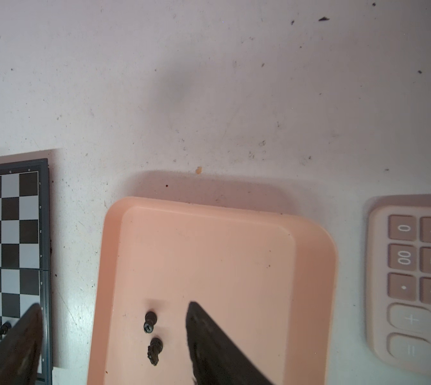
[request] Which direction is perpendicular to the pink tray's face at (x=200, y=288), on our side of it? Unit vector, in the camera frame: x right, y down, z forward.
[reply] x=0.16, y=-0.06, z=-0.99
